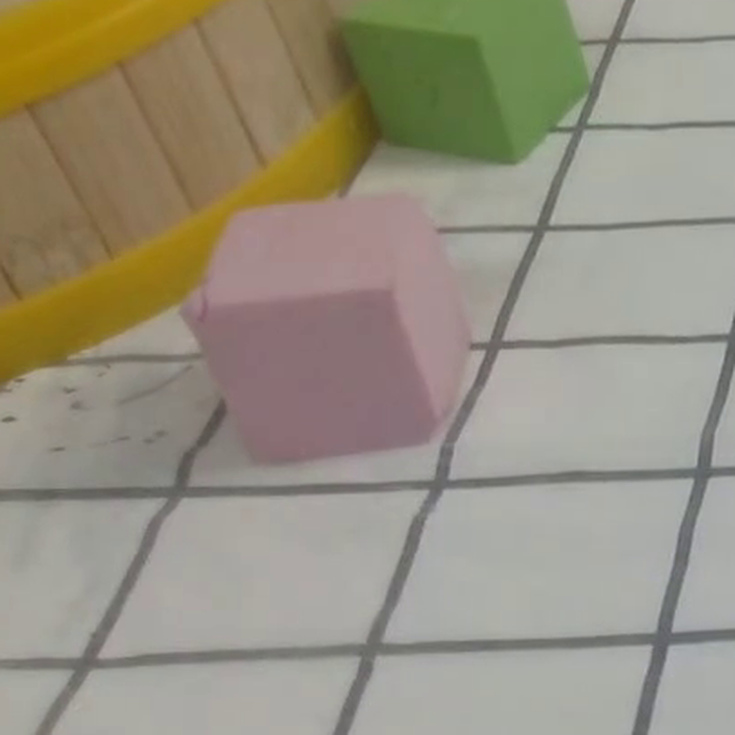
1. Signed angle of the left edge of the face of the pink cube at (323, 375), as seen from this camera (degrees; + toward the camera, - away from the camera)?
-11
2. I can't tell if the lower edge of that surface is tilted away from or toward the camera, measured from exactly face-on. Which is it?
away
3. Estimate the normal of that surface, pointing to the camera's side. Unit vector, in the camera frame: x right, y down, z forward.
x=-0.14, y=0.61, z=-0.78
